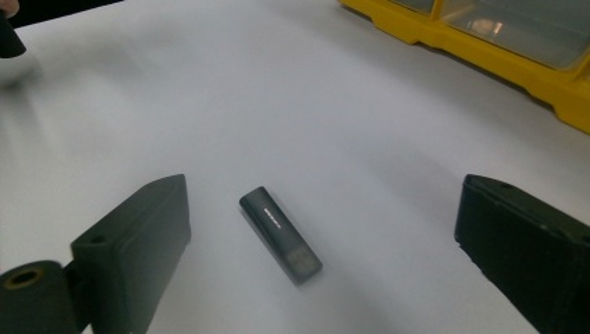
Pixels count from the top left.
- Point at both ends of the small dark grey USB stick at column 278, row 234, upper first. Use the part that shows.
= column 248, row 193 and column 310, row 278
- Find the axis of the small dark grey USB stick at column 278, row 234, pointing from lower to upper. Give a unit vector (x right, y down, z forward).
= (-0.58, -0.66, 0.48)
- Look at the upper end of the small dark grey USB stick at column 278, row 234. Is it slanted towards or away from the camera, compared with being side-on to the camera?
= away
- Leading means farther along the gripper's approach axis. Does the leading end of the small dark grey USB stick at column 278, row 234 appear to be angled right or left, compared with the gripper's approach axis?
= left
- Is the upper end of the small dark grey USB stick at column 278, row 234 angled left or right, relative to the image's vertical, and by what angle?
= 36 degrees left
